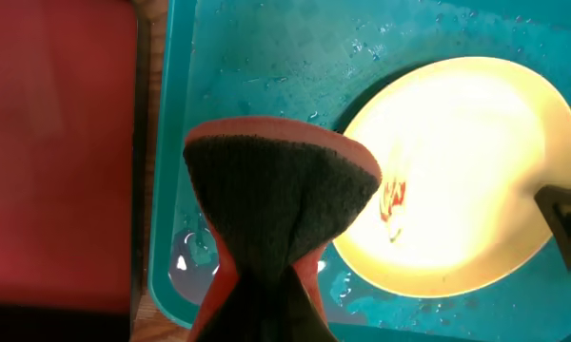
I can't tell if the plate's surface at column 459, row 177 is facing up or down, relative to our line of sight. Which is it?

down

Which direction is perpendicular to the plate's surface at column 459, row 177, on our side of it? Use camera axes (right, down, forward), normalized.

[0.06, 0.31, -0.95]

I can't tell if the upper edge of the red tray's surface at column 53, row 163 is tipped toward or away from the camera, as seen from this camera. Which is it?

toward the camera

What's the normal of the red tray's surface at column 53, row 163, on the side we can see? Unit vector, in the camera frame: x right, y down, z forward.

[0.07, 0.29, -0.95]

